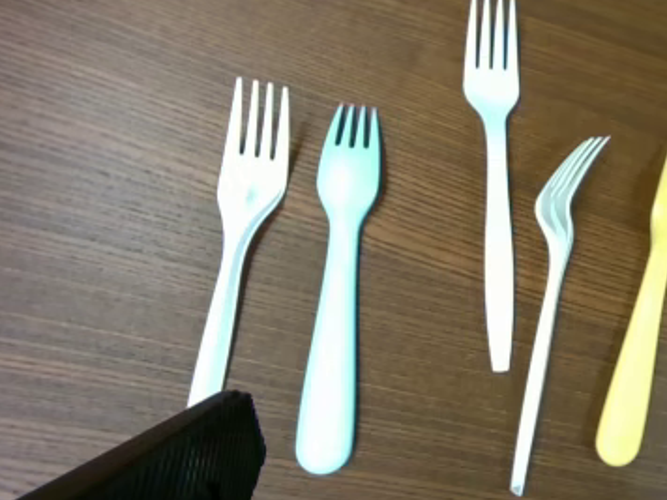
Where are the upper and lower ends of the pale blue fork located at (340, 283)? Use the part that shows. (358, 106) and (322, 474)
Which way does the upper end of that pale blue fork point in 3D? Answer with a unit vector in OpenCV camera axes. (0.08, -0.99, 0.06)
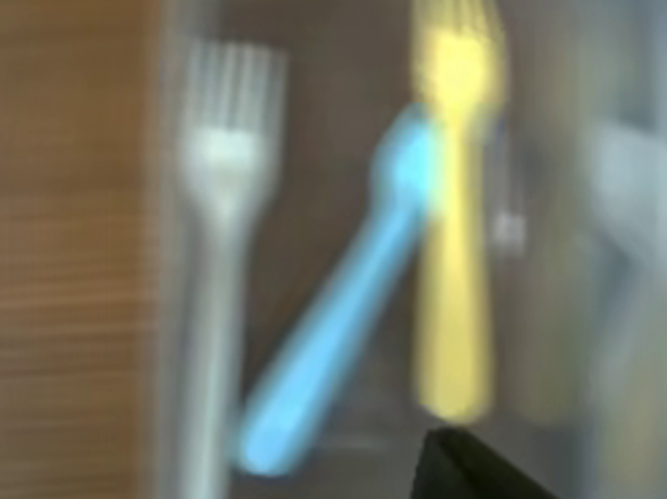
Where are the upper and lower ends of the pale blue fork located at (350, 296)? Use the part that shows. (443, 119) and (256, 475)
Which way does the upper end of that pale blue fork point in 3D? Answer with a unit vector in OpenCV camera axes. (0.46, -0.88, 0.04)
